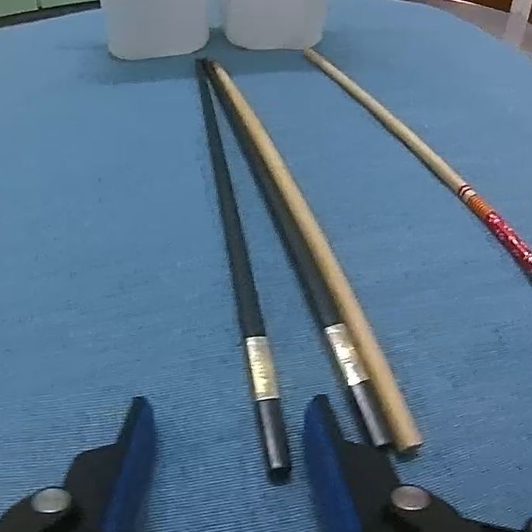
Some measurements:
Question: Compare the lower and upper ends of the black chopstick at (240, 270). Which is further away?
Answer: the upper end

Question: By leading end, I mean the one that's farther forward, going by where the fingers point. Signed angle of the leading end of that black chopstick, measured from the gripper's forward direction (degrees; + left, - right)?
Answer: 9

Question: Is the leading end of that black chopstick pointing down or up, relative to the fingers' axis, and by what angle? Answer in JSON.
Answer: {"direction": "up", "degrees": 35}

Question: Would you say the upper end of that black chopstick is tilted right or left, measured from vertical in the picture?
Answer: left

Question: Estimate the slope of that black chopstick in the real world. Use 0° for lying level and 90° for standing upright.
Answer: 0°

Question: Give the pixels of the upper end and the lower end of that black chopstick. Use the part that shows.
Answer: (198, 60) and (281, 481)

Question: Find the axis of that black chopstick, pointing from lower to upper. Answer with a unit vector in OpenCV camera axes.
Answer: [-0.18, -0.74, 0.65]

